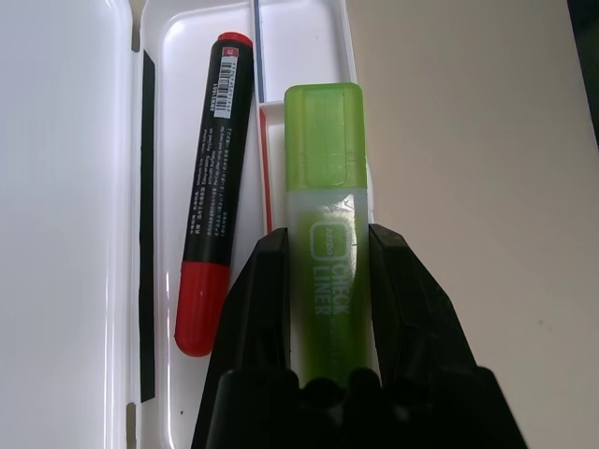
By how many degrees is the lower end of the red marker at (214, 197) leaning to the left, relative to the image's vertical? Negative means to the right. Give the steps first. Ends: lower (194, 356); upper (236, 32)
Result: 7
